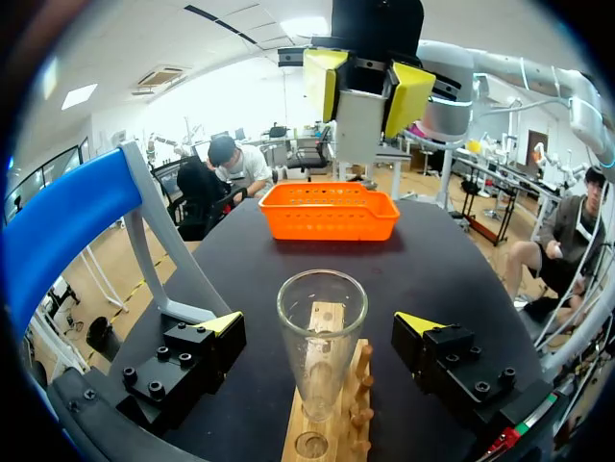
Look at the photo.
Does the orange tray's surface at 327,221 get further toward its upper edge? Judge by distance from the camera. No
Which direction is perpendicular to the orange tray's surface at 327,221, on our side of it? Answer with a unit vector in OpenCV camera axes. x=-0.12, y=0.65, z=-0.75
